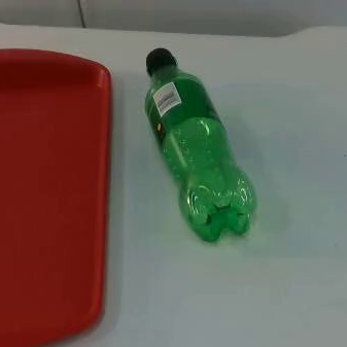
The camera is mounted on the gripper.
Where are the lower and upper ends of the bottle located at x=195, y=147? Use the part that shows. x=233, y=237 and x=153, y=50
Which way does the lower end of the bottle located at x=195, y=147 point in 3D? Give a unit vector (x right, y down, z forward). [0.28, 0.71, -0.65]
